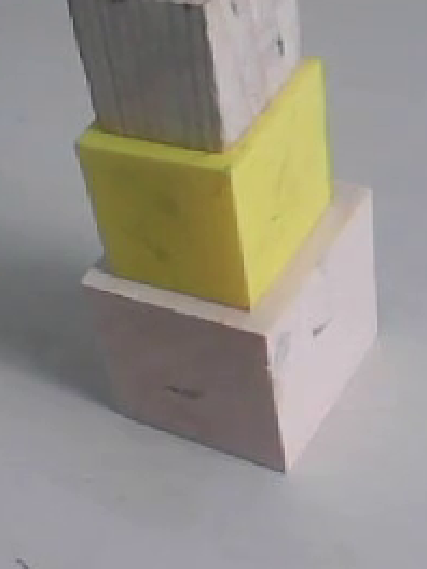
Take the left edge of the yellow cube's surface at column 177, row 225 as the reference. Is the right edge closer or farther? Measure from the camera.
closer
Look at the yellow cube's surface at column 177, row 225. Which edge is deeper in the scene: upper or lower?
the lower edge
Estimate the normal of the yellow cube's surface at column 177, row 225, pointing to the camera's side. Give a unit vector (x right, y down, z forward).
(-0.48, 0.63, -0.61)
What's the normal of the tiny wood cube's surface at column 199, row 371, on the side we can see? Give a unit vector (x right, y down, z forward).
(-0.48, 0.66, -0.58)
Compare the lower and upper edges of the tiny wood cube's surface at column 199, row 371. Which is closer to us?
the upper edge
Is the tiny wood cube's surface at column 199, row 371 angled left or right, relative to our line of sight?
left
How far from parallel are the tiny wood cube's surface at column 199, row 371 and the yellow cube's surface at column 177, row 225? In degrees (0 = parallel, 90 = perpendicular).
3°
